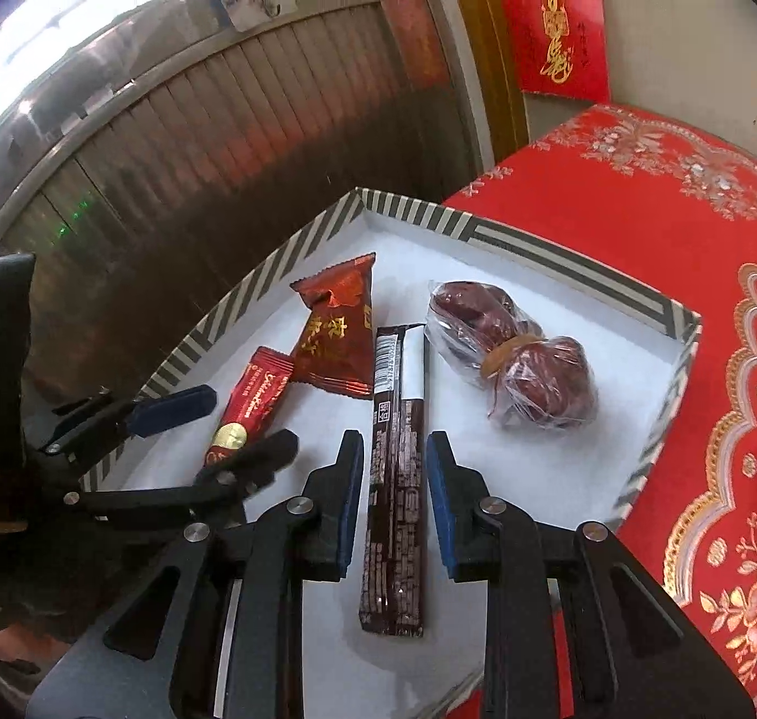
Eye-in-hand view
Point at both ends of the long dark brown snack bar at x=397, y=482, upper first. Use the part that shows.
x=401, y=324 and x=392, y=636
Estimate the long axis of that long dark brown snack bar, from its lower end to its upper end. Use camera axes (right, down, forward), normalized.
(0.06, -0.85, 0.52)
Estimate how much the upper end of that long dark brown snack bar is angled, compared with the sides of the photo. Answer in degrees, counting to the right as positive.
2
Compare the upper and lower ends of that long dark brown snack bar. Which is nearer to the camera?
the lower end
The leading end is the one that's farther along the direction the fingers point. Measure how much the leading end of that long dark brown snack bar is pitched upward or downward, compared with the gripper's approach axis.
44° upward
